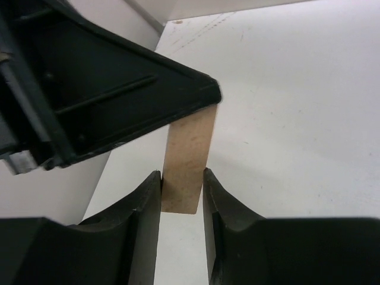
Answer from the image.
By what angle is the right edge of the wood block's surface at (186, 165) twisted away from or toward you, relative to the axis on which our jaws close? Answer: 5 degrees away
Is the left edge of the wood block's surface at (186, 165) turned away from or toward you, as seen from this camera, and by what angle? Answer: 4 degrees toward
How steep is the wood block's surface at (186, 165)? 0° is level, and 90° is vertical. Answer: 55 degrees
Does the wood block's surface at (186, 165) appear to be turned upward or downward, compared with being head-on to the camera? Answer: down
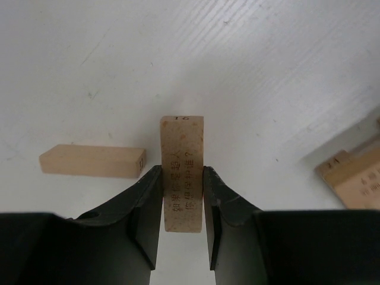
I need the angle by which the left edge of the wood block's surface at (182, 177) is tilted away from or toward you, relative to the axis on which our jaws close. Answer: 2 degrees away
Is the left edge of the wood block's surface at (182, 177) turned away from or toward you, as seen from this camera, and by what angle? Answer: 5 degrees away
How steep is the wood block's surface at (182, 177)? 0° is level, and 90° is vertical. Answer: 3 degrees
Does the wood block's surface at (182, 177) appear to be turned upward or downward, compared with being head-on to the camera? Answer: down
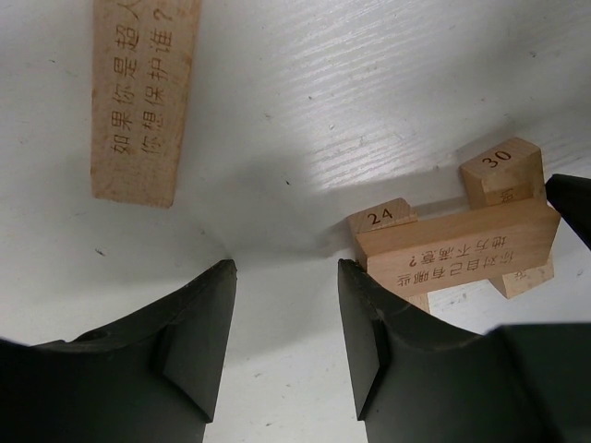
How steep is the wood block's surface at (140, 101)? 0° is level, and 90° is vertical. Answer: 1 degree
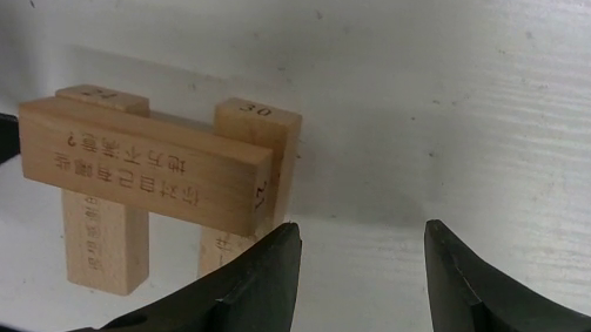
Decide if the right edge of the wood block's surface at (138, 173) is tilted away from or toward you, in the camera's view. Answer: toward
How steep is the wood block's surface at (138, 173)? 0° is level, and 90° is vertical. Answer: 1 degree
